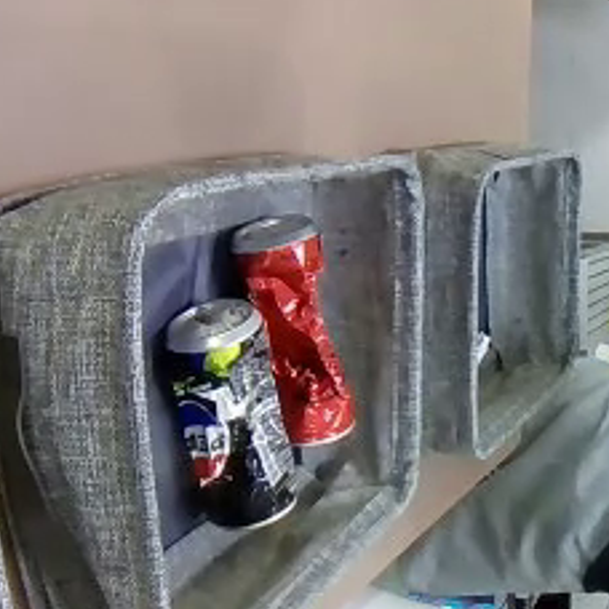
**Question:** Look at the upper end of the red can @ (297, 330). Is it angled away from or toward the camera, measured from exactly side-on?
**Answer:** Toward the camera.

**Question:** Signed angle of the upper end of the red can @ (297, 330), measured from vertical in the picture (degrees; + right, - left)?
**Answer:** -15

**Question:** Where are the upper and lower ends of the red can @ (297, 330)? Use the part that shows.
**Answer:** (267, 218) and (329, 442)

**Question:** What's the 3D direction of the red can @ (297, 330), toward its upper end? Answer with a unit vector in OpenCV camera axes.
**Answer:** (-0.25, -0.90, -0.37)

